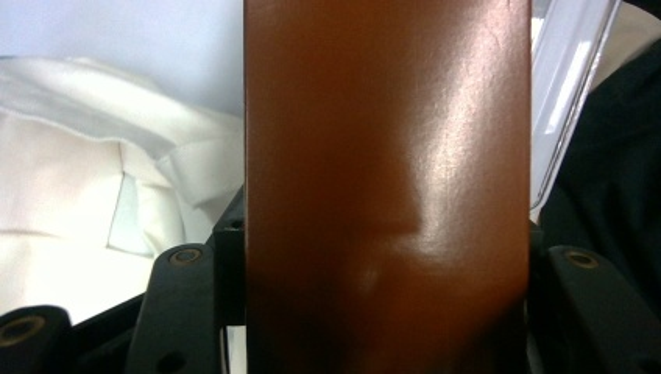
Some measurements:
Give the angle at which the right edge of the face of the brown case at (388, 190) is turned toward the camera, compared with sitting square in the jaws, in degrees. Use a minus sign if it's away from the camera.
1
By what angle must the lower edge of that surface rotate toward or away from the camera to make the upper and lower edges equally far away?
turn it toward the camera by 3°
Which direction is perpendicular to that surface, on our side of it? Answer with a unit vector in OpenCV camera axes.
(-0.02, 0.05, -1.00)
